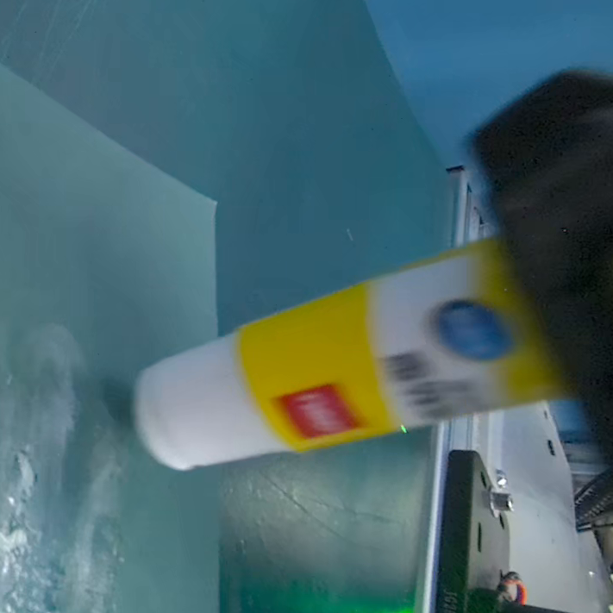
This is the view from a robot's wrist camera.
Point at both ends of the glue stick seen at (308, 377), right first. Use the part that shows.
(545, 313) and (136, 425)
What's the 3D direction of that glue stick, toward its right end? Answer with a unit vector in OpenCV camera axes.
[0.83, -0.38, -0.40]
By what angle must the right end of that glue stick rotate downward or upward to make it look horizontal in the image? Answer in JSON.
{"turn": "down", "degrees": 15}
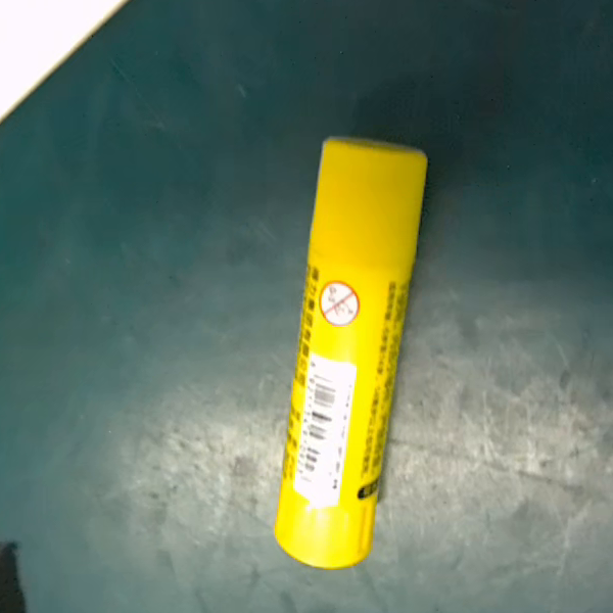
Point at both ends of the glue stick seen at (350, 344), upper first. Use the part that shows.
(379, 142) and (318, 567)
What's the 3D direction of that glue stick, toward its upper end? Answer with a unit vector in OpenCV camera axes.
[0.14, -0.96, -0.25]
